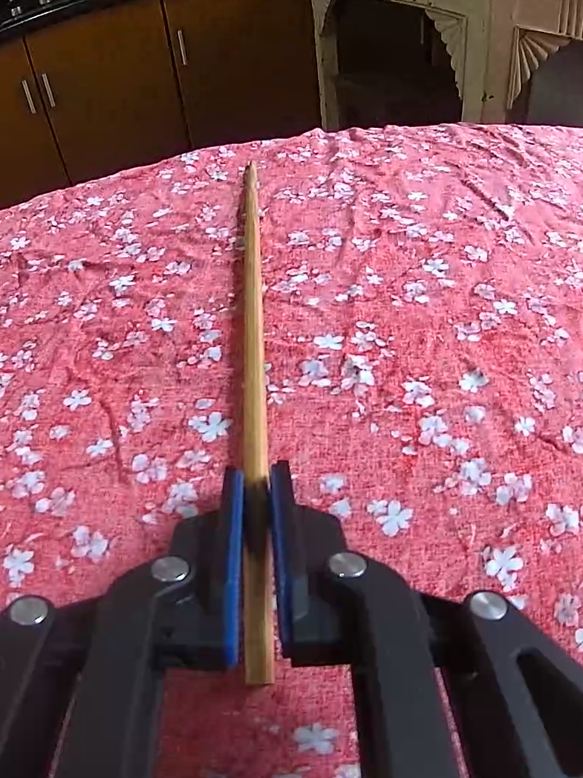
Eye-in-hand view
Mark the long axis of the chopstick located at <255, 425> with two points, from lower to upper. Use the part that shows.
<259, 685> and <251, 162>
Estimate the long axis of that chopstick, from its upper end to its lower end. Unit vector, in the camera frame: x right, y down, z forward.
(0.06, 0.79, -0.61)
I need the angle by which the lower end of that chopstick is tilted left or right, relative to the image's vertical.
right by 1°
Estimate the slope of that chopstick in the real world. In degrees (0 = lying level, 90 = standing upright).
1°
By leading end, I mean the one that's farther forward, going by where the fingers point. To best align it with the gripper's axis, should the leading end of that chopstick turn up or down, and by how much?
turn it down by 35°
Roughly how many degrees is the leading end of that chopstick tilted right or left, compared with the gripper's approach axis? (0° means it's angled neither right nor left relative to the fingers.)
left by 1°
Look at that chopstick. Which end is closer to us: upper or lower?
lower
